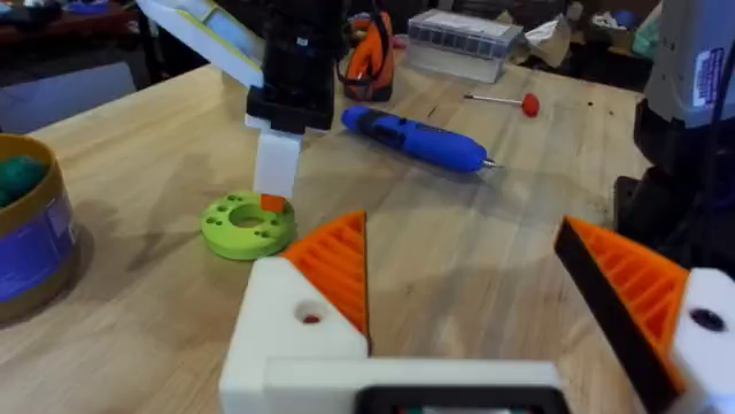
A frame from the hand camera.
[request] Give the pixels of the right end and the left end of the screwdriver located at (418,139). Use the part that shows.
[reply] (496,166) and (342,113)
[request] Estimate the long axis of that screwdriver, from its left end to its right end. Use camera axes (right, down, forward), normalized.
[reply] [0.84, 0.37, -0.41]
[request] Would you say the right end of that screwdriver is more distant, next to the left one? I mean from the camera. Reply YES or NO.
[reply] NO
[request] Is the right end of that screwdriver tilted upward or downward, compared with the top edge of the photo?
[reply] downward
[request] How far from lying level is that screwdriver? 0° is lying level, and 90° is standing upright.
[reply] 1 degree
